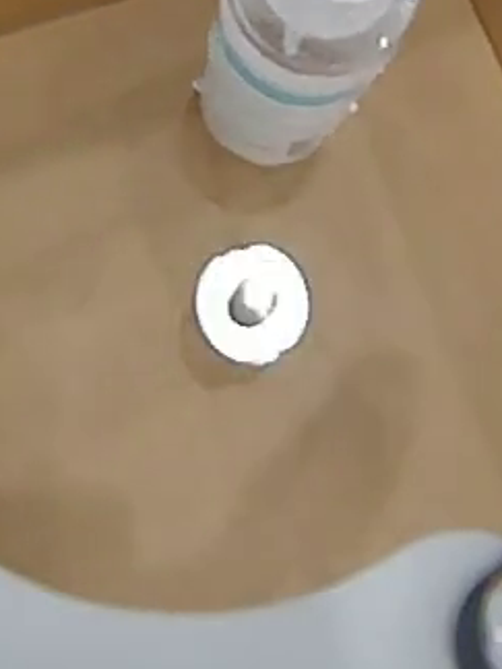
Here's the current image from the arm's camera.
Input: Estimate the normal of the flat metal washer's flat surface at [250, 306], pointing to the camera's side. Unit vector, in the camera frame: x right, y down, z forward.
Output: (0.10, -0.11, -0.99)
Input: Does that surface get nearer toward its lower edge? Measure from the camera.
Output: yes
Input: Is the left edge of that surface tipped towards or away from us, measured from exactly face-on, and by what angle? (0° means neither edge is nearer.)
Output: towards us by 6°
